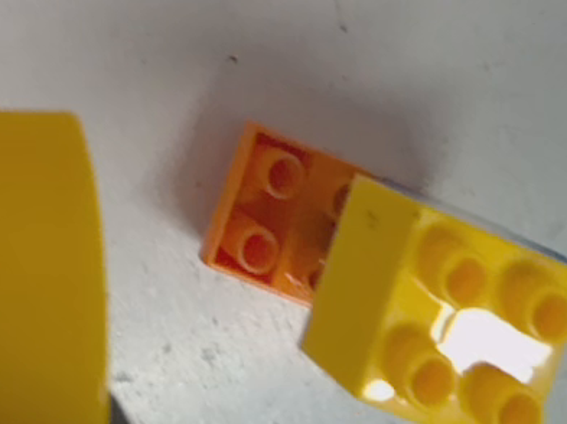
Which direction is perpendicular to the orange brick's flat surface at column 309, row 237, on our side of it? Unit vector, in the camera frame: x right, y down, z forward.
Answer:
[0.25, 0.17, -0.96]
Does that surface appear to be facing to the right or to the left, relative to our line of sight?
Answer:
Right
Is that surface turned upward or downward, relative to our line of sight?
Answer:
Down
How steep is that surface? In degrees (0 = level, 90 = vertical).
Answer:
15 deg
